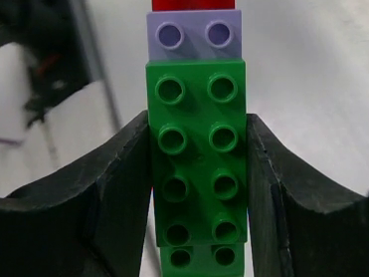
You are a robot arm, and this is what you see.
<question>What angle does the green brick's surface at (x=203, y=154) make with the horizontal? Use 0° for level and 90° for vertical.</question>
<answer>42 deg</answer>
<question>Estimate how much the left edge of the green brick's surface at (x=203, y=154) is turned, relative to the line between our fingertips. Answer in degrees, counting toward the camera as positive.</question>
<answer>3</answer>
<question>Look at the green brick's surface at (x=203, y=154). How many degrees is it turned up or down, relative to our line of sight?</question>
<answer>23 deg down</answer>
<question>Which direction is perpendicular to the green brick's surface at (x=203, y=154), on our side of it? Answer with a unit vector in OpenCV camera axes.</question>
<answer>(-0.03, 0.35, -0.94)</answer>
